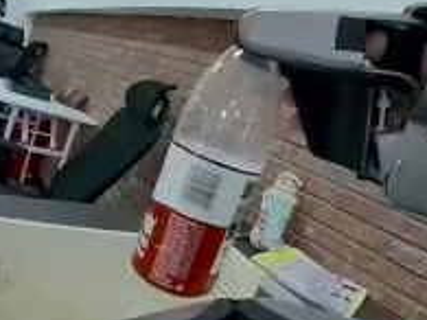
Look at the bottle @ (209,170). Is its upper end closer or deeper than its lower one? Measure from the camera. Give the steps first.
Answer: Ends: upper (255,55); lower (162,289)
Axis, lower to upper (right, down, forward): x=0.37, y=-0.92, z=-0.11
Result: closer
